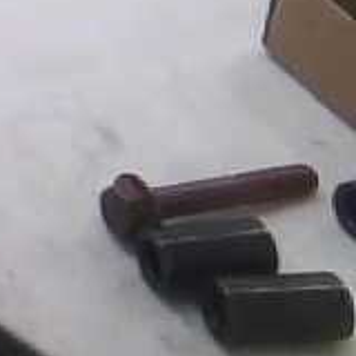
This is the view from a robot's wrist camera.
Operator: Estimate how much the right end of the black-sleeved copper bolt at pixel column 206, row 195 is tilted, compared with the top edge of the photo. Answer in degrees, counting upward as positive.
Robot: 9
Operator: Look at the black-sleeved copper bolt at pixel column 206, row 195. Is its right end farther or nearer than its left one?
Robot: Farther.
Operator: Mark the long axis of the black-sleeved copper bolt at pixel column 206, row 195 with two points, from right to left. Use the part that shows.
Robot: column 318, row 178 and column 100, row 211
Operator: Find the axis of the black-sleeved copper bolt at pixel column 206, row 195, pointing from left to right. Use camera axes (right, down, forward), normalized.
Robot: (0.75, -0.16, 0.64)
